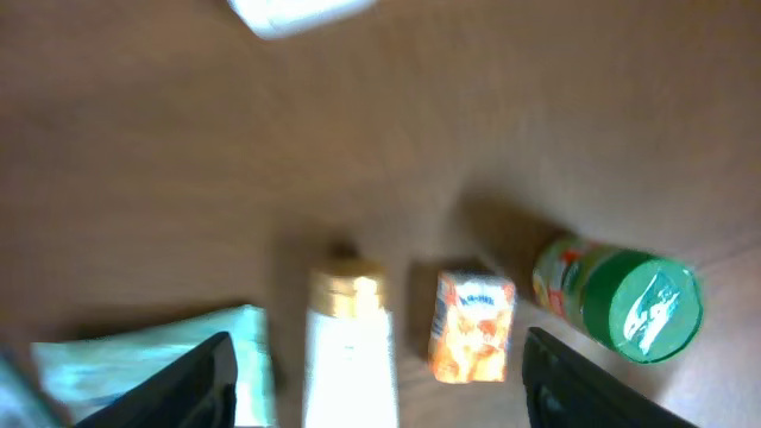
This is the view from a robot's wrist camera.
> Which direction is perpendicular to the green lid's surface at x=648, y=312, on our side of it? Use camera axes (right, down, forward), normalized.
x=0.16, y=0.11, z=-0.98
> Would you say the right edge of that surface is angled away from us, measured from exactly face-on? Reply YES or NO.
YES
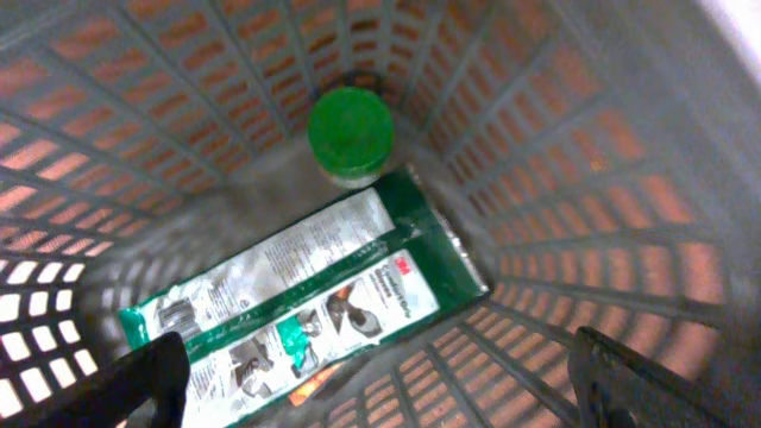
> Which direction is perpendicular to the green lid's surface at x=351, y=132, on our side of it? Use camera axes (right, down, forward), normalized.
x=0.06, y=-0.10, z=-0.99
